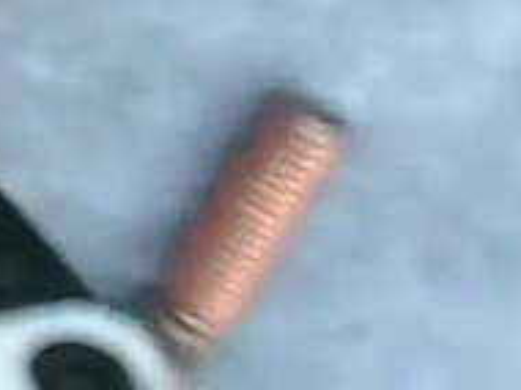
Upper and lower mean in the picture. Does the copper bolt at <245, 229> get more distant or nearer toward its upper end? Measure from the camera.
nearer
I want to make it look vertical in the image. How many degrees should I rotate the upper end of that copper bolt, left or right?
turn it 33° left
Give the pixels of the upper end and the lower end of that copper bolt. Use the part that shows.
<322, 108> and <166, 352>
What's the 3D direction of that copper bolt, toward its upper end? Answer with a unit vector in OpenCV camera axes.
(0.49, -0.75, -0.45)
